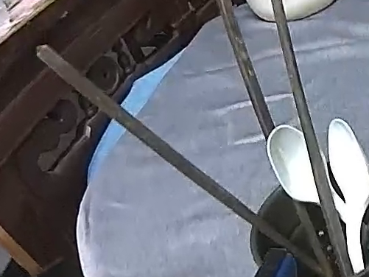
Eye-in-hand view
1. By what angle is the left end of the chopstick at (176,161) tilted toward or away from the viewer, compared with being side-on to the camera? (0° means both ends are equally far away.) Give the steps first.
Ends: left (40,43); right (325,267)
Axis, right to left (right, down, forward): (-0.76, -0.60, -0.26)
Result: 19 degrees toward the viewer
